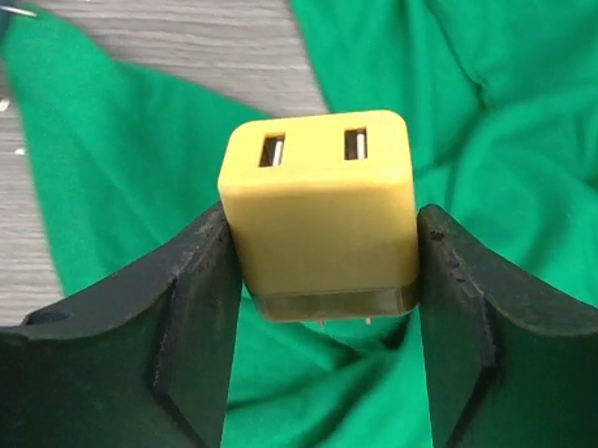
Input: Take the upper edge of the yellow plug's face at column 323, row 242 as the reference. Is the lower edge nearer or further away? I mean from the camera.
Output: further away
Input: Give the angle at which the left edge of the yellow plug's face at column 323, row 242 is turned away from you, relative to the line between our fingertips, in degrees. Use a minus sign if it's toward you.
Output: 3
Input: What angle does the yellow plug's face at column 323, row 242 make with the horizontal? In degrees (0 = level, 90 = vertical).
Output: 38 degrees
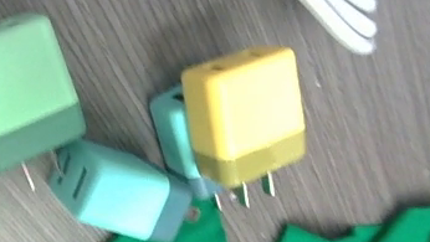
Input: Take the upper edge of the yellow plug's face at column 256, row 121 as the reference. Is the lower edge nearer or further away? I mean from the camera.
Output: further away
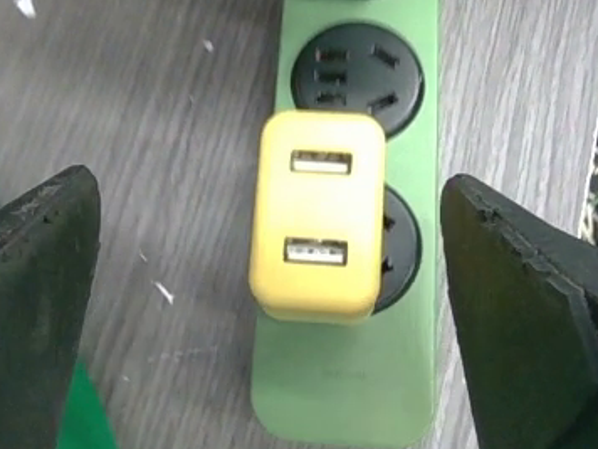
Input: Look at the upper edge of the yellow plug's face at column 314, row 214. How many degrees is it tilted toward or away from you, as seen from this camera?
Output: 8 degrees away
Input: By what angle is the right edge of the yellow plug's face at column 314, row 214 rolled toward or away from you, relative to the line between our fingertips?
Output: 3 degrees toward
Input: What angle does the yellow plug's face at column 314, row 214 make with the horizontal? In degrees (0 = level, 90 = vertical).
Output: 5 degrees
